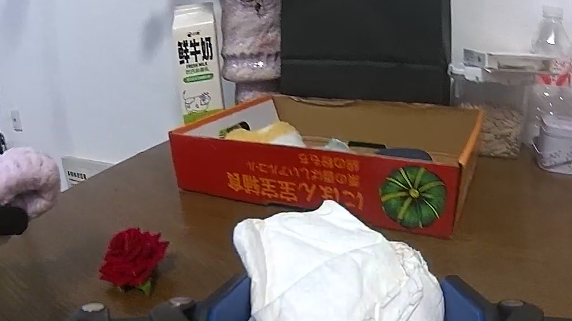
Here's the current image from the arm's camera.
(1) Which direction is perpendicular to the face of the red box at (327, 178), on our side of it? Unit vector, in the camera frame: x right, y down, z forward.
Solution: (-0.51, 0.36, -0.78)
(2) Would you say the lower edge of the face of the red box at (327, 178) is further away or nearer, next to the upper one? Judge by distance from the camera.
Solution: further away
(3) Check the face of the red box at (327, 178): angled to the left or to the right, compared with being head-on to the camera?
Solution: left
